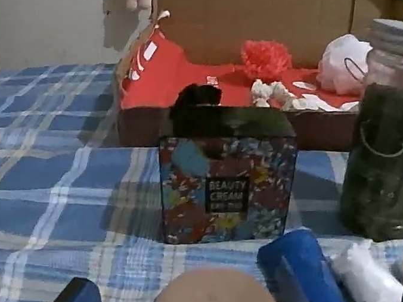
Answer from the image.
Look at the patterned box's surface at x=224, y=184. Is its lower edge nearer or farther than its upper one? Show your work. Normal (right, down, forward): x=0.03, y=0.45, z=-0.89
Result: farther
